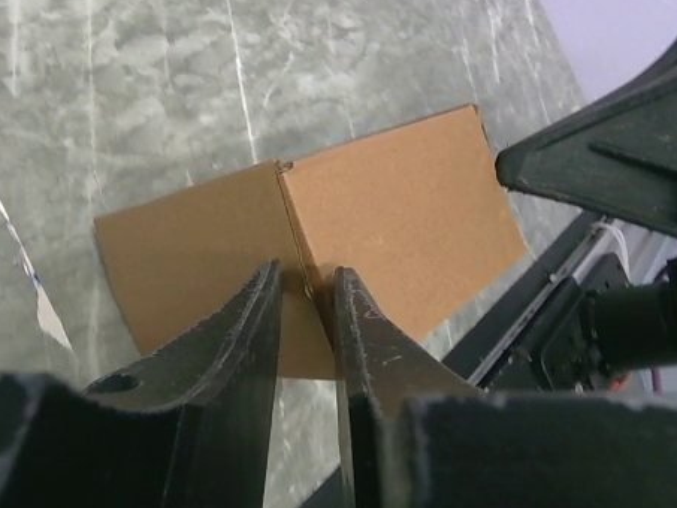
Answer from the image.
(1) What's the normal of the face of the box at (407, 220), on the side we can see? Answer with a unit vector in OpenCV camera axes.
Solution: x=0.69, y=-0.15, z=-0.70
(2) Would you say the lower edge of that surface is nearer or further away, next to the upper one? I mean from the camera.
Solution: nearer
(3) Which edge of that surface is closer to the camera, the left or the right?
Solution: left
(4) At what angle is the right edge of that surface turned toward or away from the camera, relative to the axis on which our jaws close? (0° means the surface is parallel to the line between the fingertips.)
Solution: 43 degrees away
